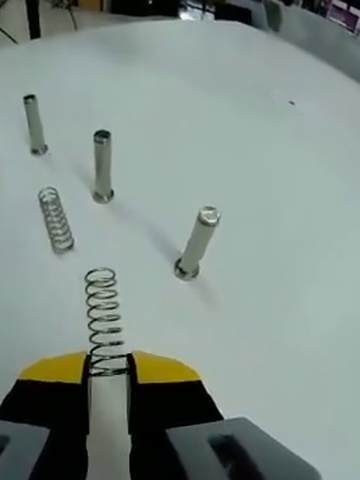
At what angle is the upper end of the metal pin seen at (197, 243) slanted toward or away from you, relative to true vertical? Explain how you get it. Ends: upper (212, 207); lower (182, 279)
Axis, lower to upper (right, down, forward): x=0.20, y=-0.58, z=-0.79
Up: x=0.20, y=-0.57, z=-0.79
Result: 0 deg.
